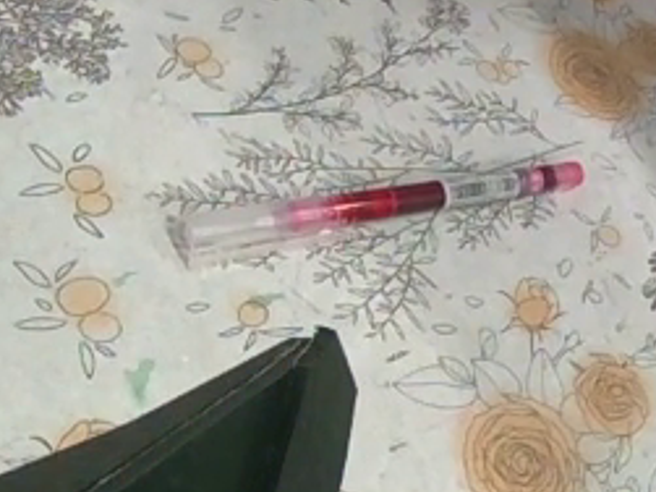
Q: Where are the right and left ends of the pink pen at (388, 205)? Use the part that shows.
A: (584, 173) and (176, 240)
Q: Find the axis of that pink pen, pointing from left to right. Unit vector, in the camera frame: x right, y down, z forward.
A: x=0.89, y=-0.17, z=0.42
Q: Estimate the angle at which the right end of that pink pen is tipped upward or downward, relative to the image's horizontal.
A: upward by 9°
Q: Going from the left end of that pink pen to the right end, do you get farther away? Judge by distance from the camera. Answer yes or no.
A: yes
